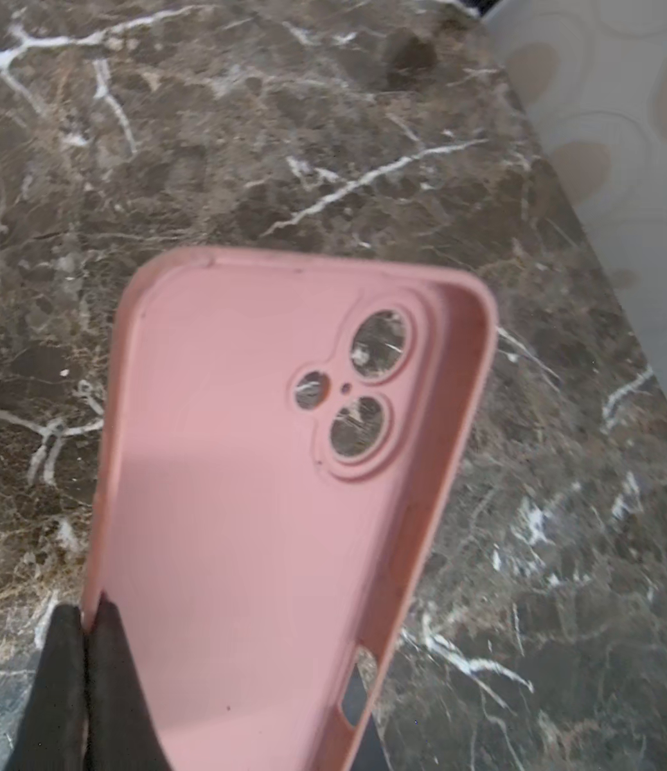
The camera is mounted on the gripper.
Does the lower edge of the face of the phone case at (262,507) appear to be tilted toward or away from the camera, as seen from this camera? Away
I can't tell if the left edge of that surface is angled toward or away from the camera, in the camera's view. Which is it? Toward
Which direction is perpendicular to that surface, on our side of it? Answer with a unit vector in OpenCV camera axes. x=0.63, y=0.27, z=-0.73
